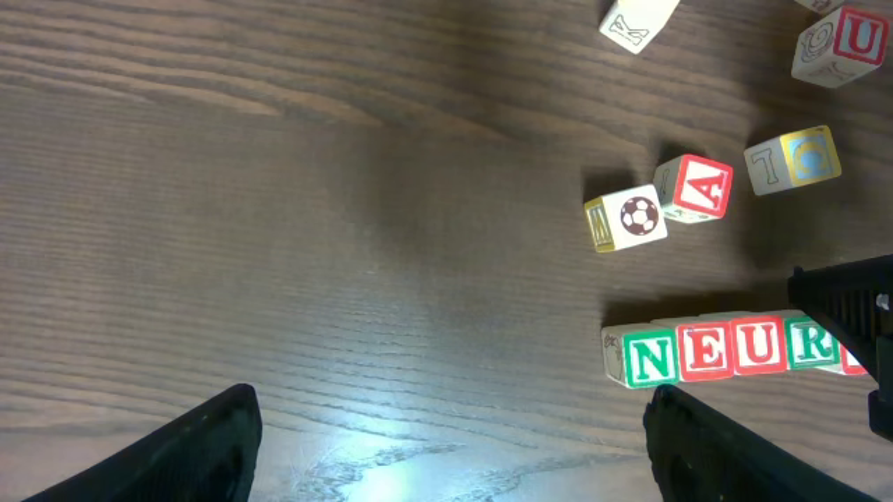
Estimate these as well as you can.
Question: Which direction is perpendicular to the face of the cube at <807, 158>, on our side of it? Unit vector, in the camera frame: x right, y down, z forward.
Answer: x=0.03, y=-0.04, z=-1.00

